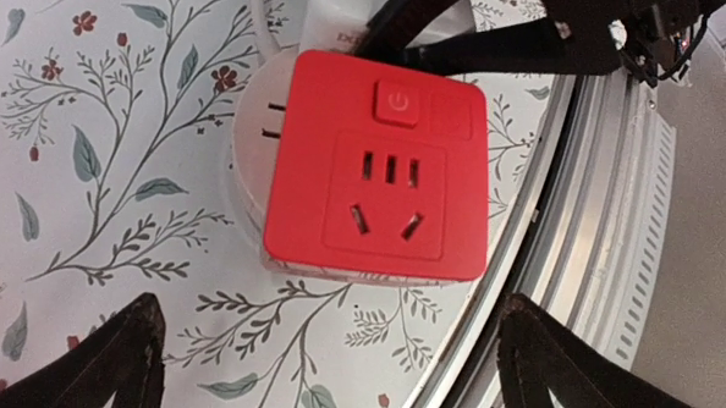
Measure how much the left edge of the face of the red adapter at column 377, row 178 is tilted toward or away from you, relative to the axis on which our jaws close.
12° toward
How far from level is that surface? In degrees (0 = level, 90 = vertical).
3°
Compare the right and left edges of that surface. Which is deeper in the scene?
right
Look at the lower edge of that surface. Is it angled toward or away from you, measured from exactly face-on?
toward
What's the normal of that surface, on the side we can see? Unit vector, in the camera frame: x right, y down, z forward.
(0.27, -0.18, -0.94)
